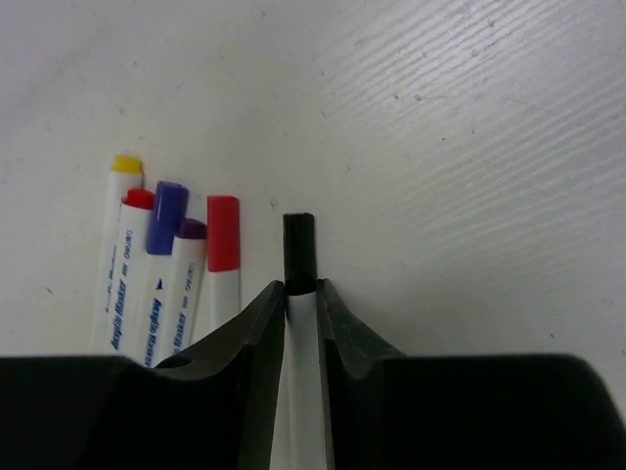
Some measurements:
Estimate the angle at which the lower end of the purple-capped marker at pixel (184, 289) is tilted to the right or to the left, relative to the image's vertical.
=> 9° to the left.
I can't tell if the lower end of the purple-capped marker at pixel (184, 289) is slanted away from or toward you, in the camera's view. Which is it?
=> Away from me.
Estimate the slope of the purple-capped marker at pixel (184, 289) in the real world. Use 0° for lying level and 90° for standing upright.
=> 2°.
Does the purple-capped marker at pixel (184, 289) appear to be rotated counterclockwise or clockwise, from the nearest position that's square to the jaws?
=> Clockwise.
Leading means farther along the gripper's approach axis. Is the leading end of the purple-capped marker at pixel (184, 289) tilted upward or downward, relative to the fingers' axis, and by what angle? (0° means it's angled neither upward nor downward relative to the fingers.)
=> 53° upward.
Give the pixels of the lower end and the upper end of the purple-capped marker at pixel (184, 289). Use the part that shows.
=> (172, 363) and (196, 219)
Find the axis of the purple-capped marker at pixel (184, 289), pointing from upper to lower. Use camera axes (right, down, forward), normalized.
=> (-0.23, 0.95, 0.22)
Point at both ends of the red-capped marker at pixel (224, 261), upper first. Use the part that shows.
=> (224, 195) and (224, 328)
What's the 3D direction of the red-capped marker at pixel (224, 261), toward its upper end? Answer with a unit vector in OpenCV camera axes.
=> (0.05, -0.98, -0.21)
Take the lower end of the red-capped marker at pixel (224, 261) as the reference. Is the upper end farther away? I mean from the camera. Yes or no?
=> No.
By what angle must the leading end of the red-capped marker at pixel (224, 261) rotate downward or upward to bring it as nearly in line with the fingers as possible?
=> Turn it 52° downward.
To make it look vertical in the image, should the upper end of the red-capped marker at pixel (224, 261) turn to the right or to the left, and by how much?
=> 0°.
